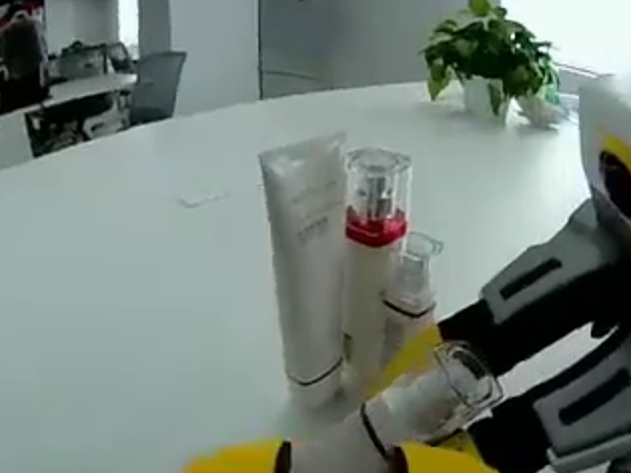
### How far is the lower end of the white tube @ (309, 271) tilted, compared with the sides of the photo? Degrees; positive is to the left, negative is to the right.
-3

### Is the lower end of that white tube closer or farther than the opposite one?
farther

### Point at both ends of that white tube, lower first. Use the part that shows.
(317, 405) and (303, 136)

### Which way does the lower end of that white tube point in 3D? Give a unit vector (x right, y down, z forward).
[0.03, 0.89, 0.45]

